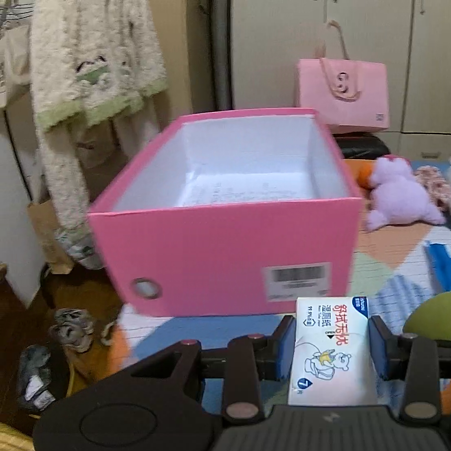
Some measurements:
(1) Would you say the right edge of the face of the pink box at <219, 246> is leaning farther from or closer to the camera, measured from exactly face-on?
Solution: closer
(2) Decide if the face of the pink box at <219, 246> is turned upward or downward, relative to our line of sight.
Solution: down
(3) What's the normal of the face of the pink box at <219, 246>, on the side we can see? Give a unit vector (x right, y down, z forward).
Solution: x=-0.13, y=0.57, z=-0.81
